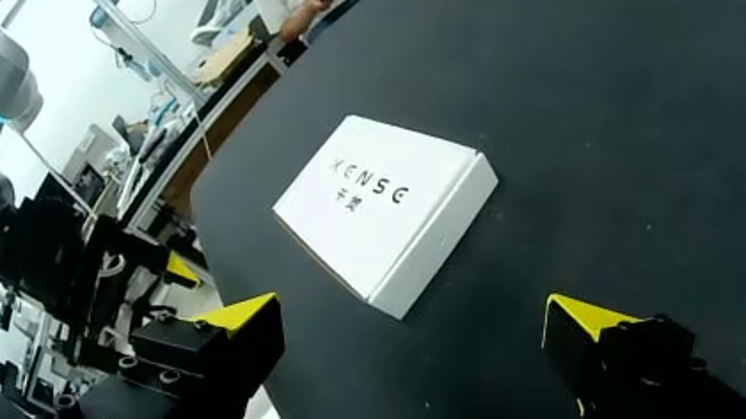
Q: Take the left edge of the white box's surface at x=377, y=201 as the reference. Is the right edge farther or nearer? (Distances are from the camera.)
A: nearer
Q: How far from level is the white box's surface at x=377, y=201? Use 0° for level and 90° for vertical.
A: 1 degree
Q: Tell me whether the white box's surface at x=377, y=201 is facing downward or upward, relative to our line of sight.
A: up
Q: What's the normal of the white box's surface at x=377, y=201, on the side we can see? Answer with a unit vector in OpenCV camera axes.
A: [-0.57, -0.52, -0.63]
